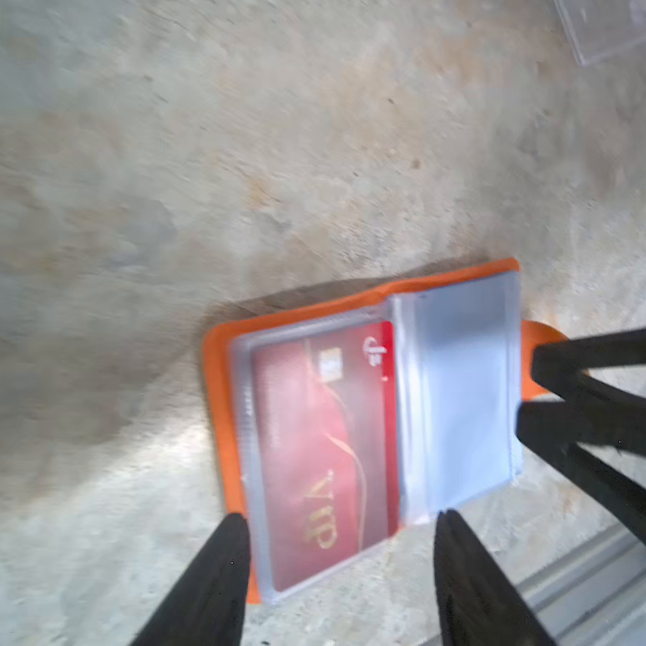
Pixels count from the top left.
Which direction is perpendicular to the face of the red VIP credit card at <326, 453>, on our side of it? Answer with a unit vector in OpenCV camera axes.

x=0.42, y=0.20, z=-0.89

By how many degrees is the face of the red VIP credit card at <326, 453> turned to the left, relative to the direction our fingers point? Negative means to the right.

-27

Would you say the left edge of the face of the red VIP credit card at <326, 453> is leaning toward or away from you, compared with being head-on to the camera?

Toward me

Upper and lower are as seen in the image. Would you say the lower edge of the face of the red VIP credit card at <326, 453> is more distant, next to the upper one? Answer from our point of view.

Yes

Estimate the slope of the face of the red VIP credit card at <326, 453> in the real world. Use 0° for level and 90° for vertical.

2°

